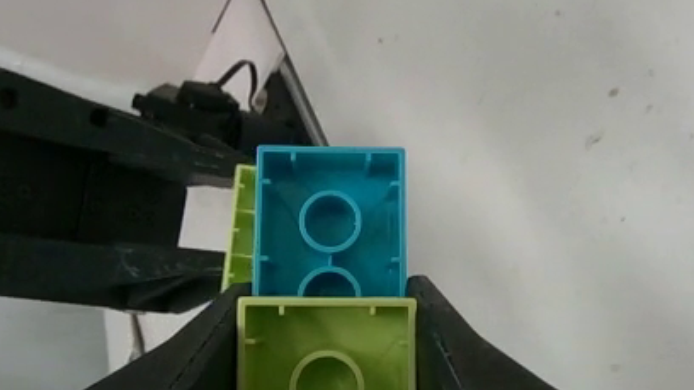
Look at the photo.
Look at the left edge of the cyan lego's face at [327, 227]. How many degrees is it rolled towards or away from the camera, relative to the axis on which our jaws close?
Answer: 4 degrees towards
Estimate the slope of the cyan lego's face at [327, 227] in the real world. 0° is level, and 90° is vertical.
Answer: 58 degrees
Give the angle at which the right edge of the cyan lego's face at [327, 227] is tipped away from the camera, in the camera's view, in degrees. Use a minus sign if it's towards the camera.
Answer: 1
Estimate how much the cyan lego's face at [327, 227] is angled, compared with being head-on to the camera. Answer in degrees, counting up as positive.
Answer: 13
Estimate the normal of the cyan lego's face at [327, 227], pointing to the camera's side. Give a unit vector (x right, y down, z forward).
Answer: [0.04, -0.28, -0.96]
